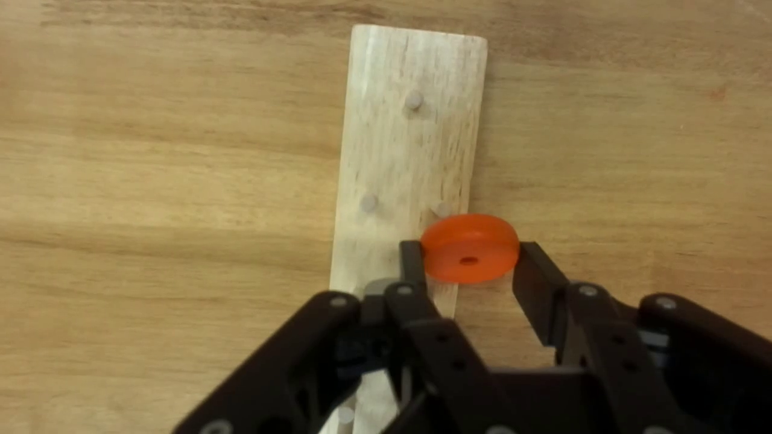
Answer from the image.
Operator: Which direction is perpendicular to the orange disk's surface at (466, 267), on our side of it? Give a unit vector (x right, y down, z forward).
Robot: (0.00, 0.72, -0.70)
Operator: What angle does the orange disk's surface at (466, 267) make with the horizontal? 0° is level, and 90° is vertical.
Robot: 38 degrees
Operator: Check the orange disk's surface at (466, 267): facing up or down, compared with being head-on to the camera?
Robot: down
